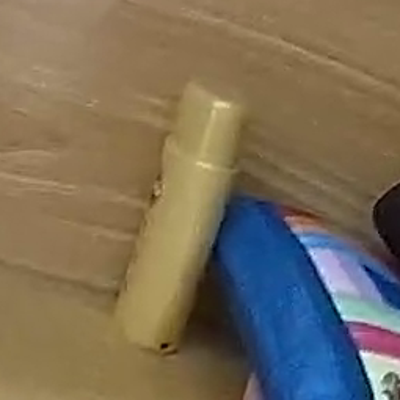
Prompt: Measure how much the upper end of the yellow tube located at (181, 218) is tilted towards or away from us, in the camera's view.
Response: 15 deg towards us

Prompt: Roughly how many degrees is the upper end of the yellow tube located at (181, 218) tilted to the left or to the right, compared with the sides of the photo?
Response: 16 deg to the right

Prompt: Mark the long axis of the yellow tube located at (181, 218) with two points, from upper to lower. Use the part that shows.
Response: (217, 88) and (142, 348)

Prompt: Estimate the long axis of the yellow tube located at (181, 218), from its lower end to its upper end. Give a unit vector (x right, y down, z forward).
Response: [0.30, -0.93, -0.22]

